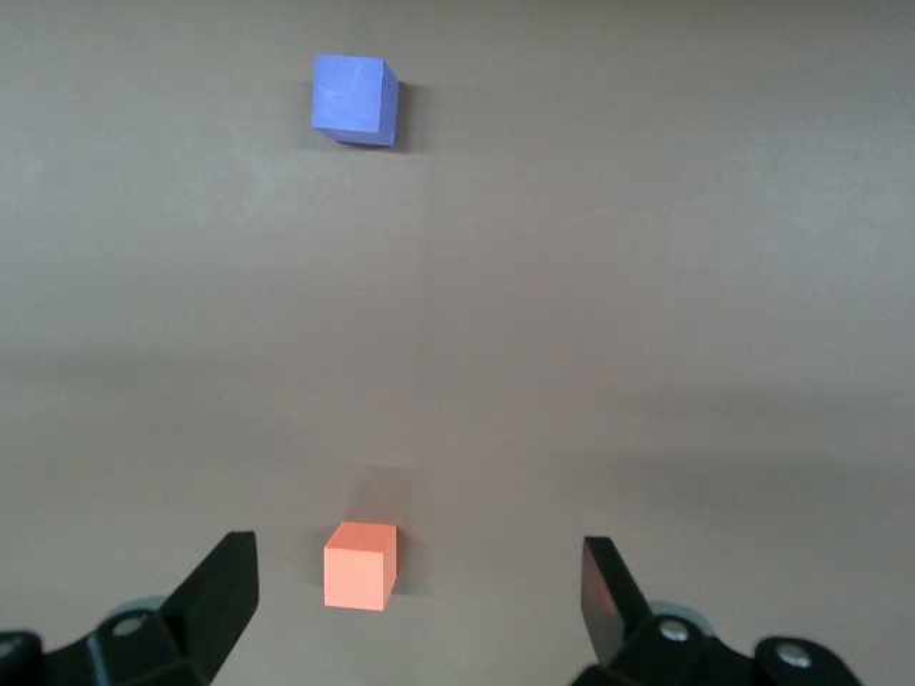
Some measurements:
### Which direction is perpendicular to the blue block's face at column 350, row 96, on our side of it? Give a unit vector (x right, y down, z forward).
x=-0.06, y=0.20, z=-0.98

